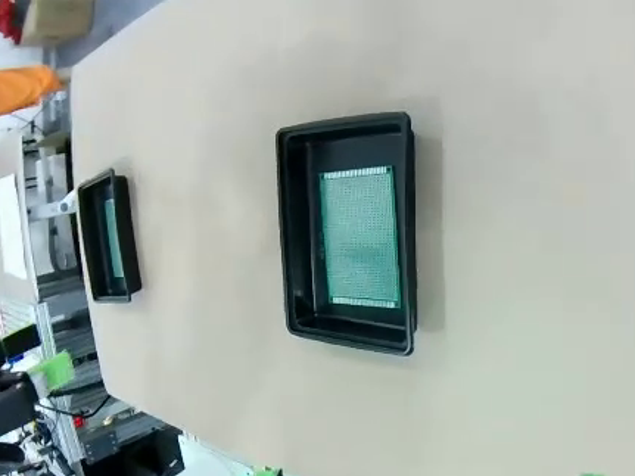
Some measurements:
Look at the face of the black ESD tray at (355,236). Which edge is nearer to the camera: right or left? The right edge
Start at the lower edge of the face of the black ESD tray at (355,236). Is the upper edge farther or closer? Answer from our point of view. Closer
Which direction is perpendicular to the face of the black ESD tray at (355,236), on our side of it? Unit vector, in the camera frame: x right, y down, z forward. [-0.68, 0.12, -0.73]
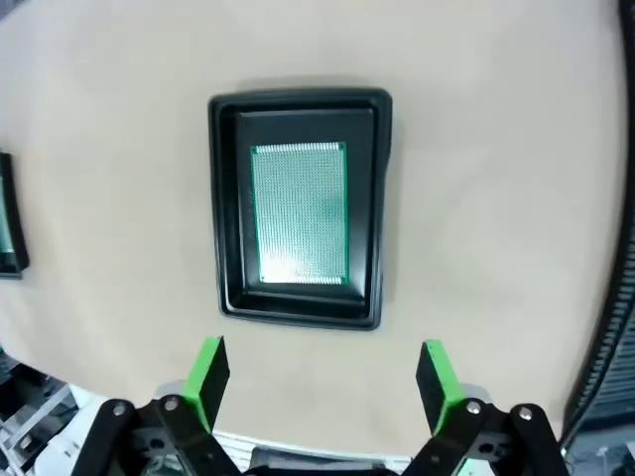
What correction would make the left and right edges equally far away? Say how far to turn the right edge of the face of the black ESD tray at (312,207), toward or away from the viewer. Turn it 12 deg away from the viewer
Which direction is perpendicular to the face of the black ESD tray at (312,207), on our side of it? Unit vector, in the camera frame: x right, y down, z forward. [-0.18, 0.27, -0.95]
